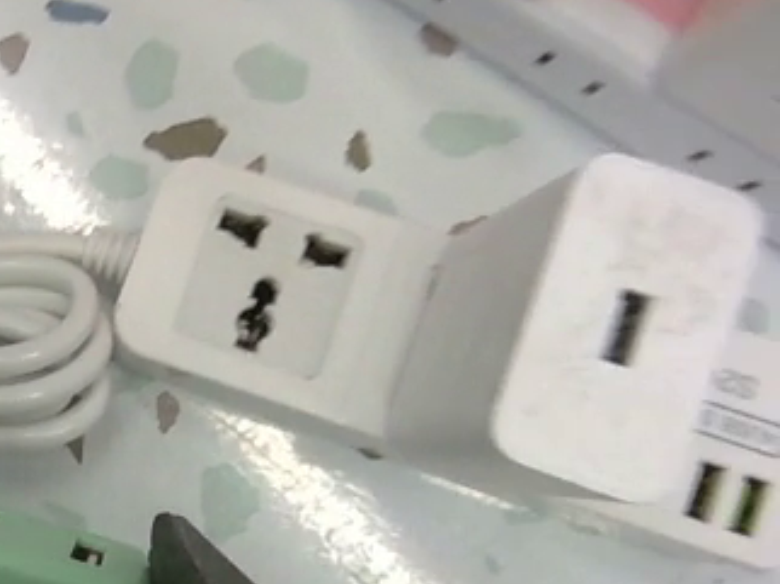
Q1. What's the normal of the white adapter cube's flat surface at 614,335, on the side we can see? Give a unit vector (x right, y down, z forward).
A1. (0.29, -0.17, -0.94)

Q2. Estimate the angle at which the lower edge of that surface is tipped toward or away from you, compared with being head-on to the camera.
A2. 8 degrees toward

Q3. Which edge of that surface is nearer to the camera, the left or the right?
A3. left

